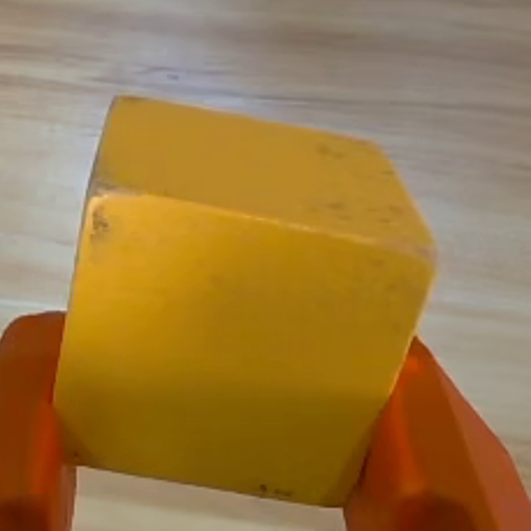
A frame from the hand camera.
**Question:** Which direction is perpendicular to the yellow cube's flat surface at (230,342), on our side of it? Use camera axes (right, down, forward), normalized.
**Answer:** (0.06, 0.44, -0.90)

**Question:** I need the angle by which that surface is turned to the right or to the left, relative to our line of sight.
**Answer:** To the right by 2 degrees

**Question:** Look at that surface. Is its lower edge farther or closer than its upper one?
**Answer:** Farther

